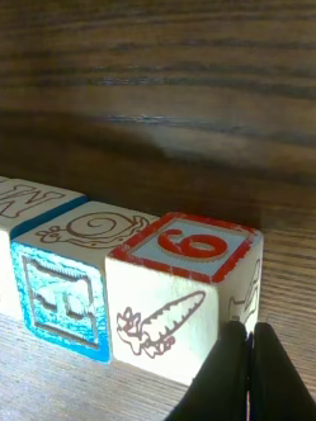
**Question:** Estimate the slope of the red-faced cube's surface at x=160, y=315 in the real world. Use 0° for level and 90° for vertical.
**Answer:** 3°.

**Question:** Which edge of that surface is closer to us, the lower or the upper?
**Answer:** The upper edge.

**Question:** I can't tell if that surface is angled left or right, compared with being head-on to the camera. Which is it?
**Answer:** Left.

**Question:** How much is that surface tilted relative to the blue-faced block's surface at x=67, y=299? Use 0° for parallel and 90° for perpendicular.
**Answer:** 1°.

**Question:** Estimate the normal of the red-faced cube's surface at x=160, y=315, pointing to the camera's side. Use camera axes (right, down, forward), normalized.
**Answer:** [-0.52, 0.31, -0.80]

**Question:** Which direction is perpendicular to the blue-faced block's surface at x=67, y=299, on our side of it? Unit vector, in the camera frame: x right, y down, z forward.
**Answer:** [-0.53, 0.32, -0.78]

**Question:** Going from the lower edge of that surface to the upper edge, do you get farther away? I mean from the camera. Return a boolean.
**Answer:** False

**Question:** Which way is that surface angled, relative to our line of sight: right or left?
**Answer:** Left.

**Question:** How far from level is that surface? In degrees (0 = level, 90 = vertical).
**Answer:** 2°.

